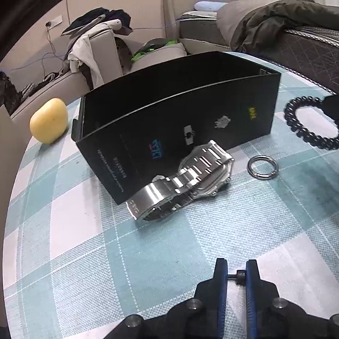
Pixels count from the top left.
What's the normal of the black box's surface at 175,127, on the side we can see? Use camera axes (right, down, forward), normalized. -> [0.38, 0.58, -0.72]
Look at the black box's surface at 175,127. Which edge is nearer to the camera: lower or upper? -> upper
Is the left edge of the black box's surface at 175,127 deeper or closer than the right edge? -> closer
